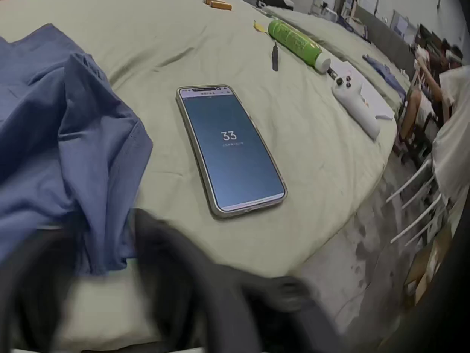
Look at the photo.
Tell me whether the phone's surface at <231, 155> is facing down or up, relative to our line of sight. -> up
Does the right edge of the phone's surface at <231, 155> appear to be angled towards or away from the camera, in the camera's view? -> away
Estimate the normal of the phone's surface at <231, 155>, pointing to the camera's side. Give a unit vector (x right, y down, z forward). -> (0.39, -0.50, -0.77)
